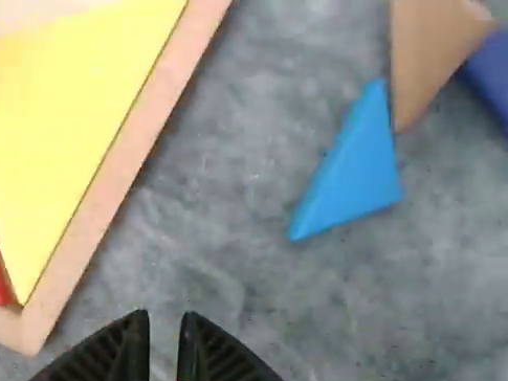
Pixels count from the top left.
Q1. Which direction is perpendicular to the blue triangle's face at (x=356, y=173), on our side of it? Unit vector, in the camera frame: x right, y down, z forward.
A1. [0.24, 0.09, -0.97]

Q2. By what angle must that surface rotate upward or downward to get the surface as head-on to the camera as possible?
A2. Turn it up by 4°.

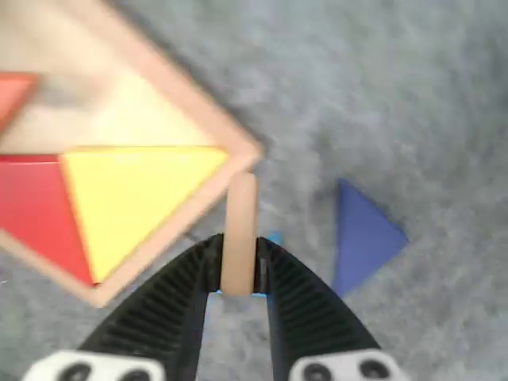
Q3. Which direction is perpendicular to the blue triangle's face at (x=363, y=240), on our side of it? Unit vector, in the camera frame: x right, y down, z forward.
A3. [-0.01, 0.41, -0.91]

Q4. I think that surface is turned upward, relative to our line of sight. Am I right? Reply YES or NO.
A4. NO

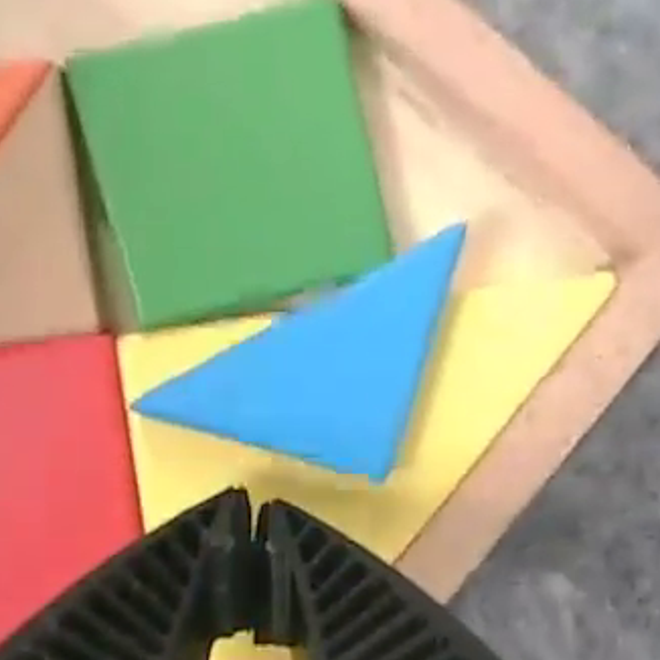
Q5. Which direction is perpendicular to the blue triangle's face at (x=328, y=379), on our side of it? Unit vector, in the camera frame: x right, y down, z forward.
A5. [0.04, 0.01, -1.00]

